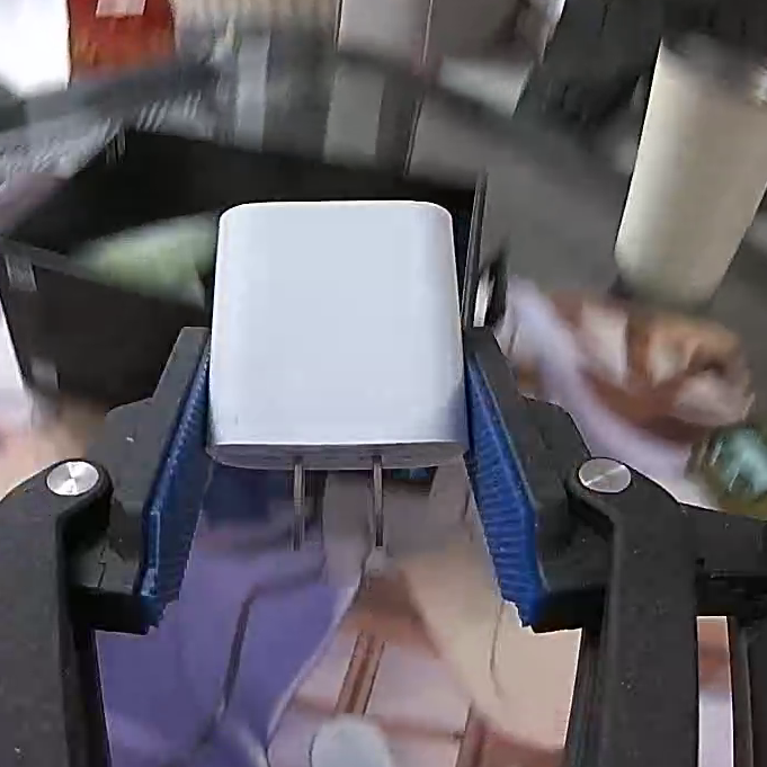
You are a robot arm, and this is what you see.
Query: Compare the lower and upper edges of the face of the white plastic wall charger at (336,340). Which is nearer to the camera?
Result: The lower edge.
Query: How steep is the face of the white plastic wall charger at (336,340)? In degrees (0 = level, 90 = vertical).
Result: 30°.
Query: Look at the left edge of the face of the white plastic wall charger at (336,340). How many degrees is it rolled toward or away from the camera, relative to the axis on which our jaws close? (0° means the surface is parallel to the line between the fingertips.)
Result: Away from the camera by 3°.
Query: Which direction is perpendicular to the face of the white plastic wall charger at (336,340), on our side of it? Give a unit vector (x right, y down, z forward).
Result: [0.01, -0.28, -0.96]
